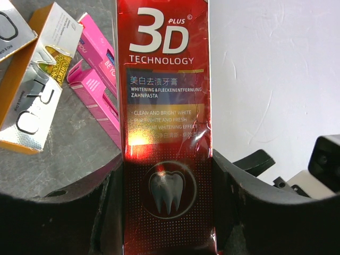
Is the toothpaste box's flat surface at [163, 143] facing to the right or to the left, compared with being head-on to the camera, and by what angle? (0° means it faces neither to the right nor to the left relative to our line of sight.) 6 degrees to the right.
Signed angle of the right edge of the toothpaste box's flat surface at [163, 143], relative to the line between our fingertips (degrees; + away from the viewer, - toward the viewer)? 9
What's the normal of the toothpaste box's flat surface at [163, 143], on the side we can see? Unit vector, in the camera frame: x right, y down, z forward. x=0.13, y=-0.03, z=-0.99
